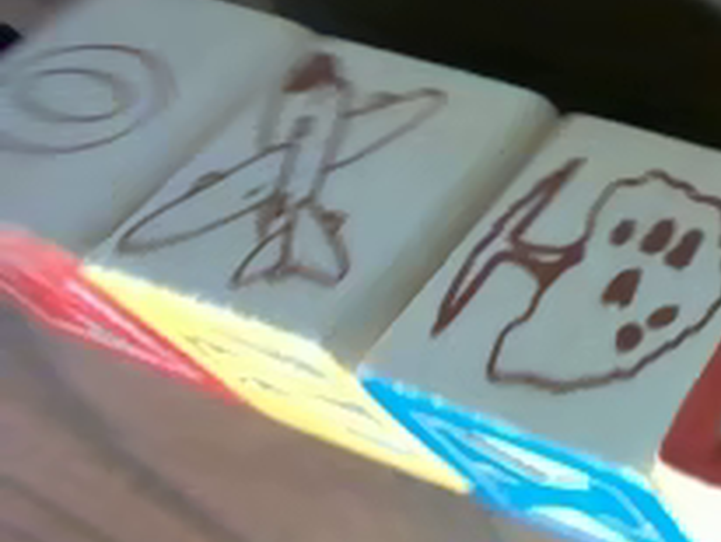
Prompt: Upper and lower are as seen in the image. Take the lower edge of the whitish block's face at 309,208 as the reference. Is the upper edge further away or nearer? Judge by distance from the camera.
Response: further away

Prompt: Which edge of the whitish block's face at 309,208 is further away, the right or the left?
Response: left

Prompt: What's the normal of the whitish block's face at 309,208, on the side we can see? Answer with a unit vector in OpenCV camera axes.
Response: (-0.52, -0.49, -0.70)

